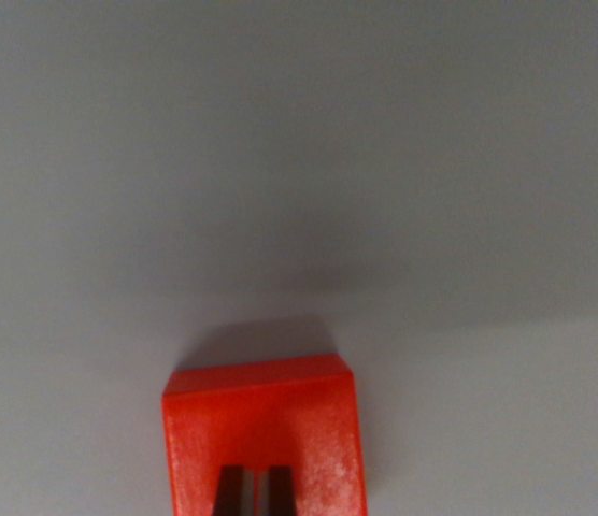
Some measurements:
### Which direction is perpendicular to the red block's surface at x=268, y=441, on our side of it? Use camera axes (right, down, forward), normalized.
x=0.12, y=0.05, z=-0.99

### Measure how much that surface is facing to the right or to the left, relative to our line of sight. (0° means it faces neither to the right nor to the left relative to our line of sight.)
4 degrees right.

